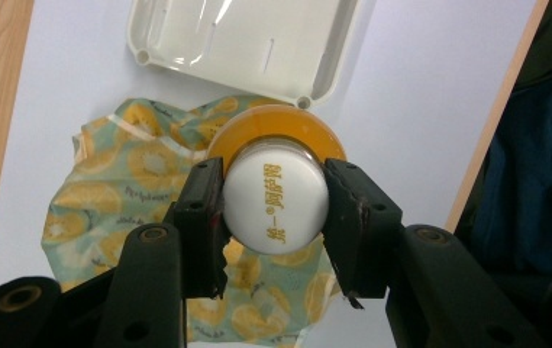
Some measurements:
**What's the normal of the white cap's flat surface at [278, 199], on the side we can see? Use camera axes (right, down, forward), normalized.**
[0.02, 0.20, -0.98]

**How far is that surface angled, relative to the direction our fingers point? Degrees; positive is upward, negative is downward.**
6

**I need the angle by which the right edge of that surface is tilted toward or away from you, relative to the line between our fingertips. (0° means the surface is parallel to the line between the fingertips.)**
Toward by 4 degrees.

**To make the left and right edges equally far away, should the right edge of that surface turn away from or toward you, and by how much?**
Turn it toward me by 2 degrees.

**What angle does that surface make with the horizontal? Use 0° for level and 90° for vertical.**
6 degrees.

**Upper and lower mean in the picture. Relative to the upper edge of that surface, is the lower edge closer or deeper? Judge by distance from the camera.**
Deeper.

